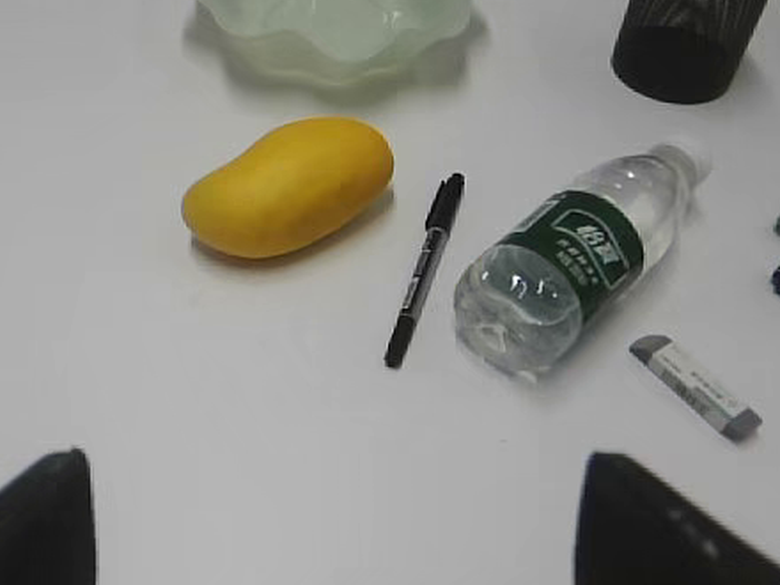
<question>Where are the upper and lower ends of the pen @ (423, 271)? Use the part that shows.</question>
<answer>(456, 173) and (392, 367)</answer>
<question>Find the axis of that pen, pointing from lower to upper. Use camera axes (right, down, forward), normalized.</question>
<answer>(0.26, -0.73, 0.63)</answer>
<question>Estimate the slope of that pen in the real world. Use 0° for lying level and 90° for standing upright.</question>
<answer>1 degree.</answer>
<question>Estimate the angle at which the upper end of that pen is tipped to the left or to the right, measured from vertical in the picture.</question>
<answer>Right by 18 degrees.</answer>
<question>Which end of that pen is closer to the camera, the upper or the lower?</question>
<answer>Lower.</answer>
